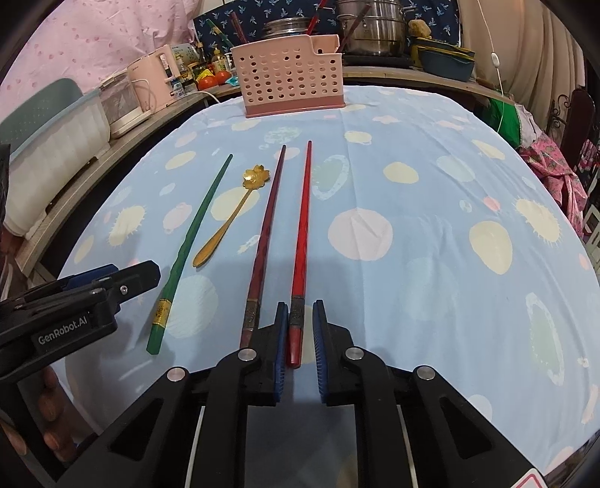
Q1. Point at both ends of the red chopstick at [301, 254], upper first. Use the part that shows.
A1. [309, 140] and [292, 367]

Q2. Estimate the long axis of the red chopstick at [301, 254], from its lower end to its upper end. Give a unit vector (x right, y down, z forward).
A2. x=0.06, y=-0.75, z=0.66

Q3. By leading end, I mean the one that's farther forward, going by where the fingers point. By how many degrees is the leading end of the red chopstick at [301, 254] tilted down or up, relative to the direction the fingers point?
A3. up by 36°

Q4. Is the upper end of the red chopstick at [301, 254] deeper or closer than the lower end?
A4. deeper

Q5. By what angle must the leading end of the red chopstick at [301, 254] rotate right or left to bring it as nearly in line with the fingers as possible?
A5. turn it left by 4°

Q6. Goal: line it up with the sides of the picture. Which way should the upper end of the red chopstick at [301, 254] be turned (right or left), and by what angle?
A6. turn it left by 4°

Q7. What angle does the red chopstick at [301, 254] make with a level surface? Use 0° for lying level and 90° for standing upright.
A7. 1°

